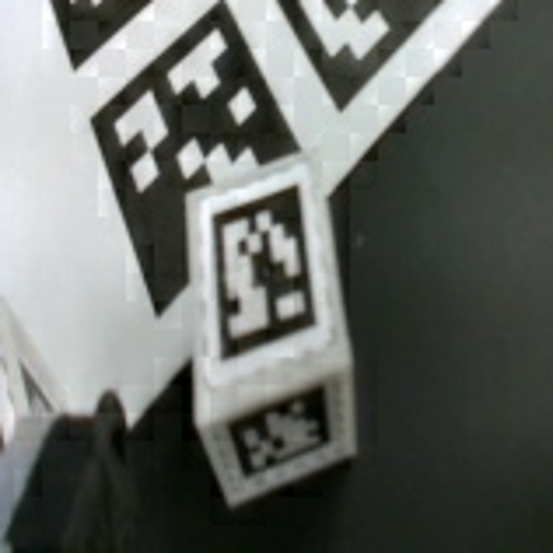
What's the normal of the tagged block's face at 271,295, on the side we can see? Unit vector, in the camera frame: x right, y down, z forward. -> [-0.15, -0.50, -0.86]
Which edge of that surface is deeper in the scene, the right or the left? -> Left
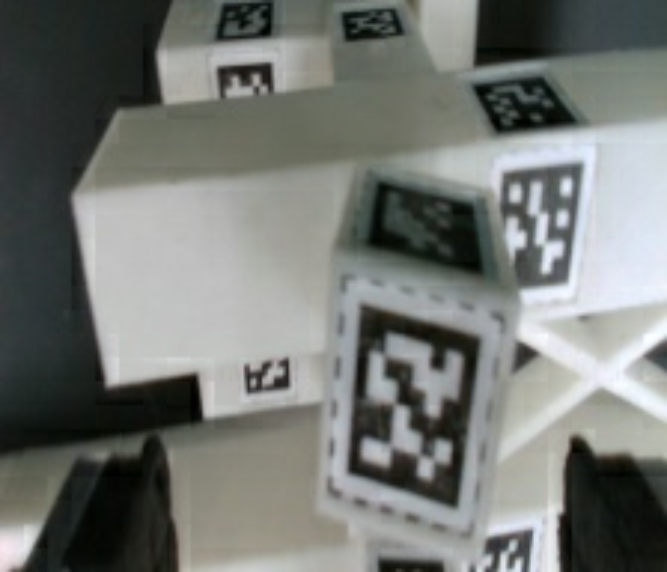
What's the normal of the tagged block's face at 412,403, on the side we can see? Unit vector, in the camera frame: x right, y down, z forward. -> [-0.20, 0.40, -0.90]
